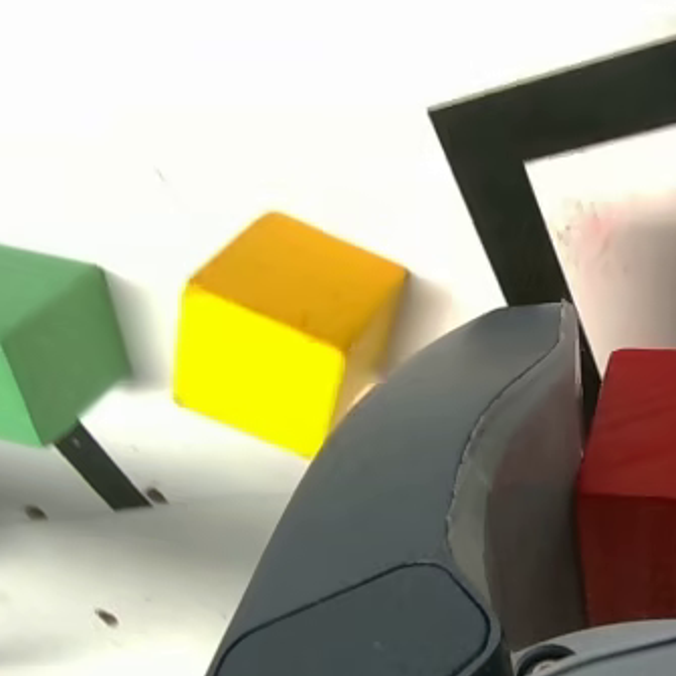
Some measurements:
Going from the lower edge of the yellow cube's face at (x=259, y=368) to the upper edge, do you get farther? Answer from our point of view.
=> Nope
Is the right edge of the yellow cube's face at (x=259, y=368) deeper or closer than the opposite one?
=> Closer
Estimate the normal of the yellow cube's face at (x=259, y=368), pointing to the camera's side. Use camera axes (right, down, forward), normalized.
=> (-0.40, 0.54, -0.74)
